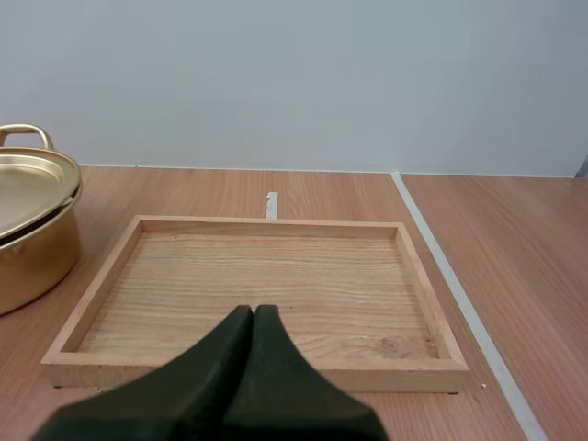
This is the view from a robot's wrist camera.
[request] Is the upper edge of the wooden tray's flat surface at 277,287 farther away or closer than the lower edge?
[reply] farther away
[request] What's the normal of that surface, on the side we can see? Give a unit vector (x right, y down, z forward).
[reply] (0.04, -0.82, -0.57)
